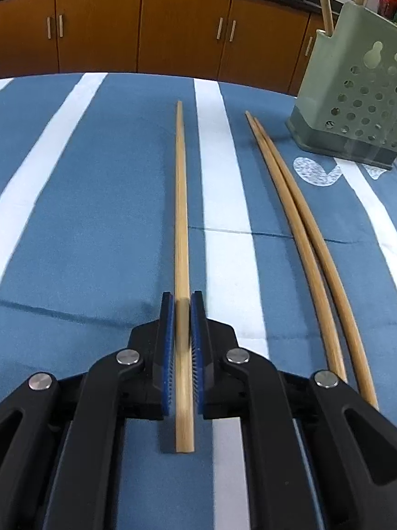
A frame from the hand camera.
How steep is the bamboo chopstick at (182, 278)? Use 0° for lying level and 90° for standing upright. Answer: 1 degree
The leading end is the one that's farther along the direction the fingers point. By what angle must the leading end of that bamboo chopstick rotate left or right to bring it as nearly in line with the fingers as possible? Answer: turn it right by 1 degree
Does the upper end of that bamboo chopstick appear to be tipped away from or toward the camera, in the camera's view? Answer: away from the camera
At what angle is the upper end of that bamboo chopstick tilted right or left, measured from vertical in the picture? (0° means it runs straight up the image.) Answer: left by 1 degree
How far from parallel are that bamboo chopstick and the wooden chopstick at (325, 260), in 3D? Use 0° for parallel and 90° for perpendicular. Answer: 6 degrees
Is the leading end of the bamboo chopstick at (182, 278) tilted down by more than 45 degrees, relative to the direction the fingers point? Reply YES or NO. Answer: NO
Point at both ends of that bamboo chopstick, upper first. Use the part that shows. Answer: (179, 101) and (185, 452)
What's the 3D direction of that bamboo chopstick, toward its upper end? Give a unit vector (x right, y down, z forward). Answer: (-0.05, -0.84, 0.53)
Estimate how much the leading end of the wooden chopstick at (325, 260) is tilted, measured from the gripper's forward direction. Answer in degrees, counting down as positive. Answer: -37
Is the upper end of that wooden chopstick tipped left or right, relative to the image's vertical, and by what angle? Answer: left by 22 degrees
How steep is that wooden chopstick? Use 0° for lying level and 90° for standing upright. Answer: 0 degrees
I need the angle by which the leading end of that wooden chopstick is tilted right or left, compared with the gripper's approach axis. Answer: left by 7 degrees
